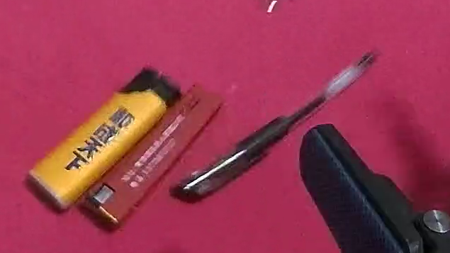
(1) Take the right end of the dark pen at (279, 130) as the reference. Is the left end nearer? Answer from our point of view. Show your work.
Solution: Ends: left (177, 200); right (374, 53)
Axis, right to left (right, down, forward): x=-0.72, y=0.45, z=-0.53
Result: Yes.
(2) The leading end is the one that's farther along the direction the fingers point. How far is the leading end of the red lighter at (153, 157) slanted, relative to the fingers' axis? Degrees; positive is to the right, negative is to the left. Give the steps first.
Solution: Ends: upper (209, 90); lower (95, 221)
Axis, lower to upper (right, down, forward): x=0.50, y=-0.68, z=0.53
Fingers: x=-0.23, y=-0.51, z=0.83
Result: 44
